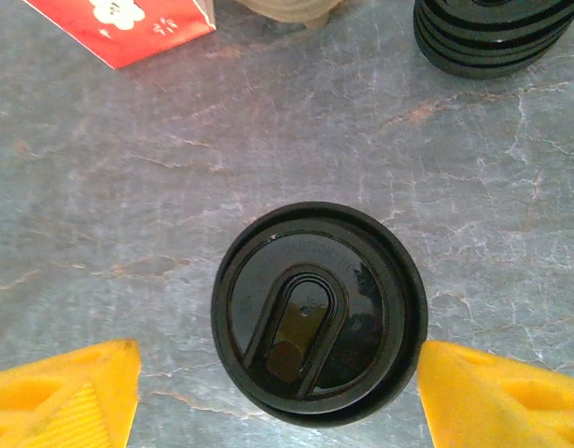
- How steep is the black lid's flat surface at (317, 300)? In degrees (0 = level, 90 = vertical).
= 0°
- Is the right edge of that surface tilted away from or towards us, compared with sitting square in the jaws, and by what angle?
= 17° towards
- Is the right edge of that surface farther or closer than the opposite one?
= Closer
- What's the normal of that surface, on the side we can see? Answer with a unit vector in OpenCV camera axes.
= [-0.28, -0.14, -0.95]
